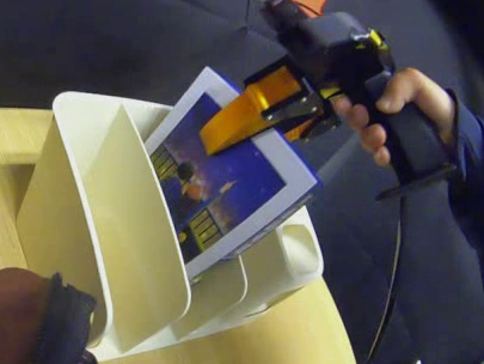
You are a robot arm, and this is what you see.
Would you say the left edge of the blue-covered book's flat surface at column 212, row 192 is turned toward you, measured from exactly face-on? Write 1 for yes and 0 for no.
0
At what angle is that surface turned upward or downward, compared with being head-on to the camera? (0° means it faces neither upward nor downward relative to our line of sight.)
6° upward
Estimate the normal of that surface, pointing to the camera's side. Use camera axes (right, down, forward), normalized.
(-0.55, -0.10, -0.83)
